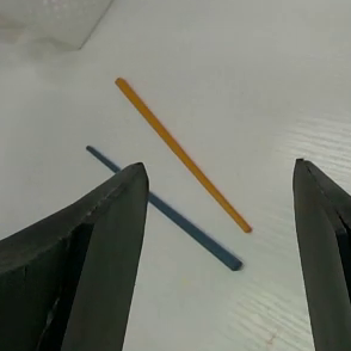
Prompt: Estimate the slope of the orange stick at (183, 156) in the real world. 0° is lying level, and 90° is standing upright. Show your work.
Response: Ends: lower (249, 232); upper (117, 79)
Axis, upper to lower (right, down, forward): x=0.52, y=0.64, z=-0.56
Up: x=-0.64, y=-0.15, z=-0.76
Result: 1°.

